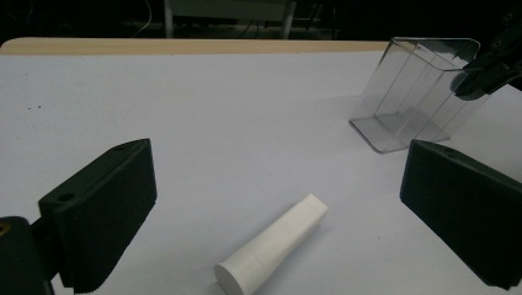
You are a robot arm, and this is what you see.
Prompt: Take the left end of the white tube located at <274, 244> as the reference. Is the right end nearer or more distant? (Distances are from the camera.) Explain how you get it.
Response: Ends: right <322, 201>; left <222, 290>
Axis, left to right (right, down, forward): x=0.69, y=-0.37, z=0.62
Result: more distant

